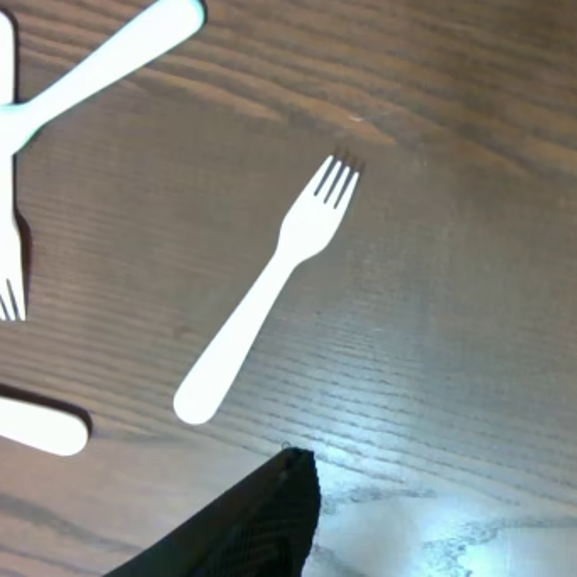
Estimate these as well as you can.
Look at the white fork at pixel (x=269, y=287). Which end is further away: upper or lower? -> lower
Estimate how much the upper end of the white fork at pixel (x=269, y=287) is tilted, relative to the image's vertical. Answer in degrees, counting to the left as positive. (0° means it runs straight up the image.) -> -33
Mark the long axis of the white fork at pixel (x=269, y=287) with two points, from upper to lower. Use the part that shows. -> (x=349, y=165) and (x=182, y=419)
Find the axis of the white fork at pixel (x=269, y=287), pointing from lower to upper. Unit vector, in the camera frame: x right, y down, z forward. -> (0.53, -0.83, -0.19)
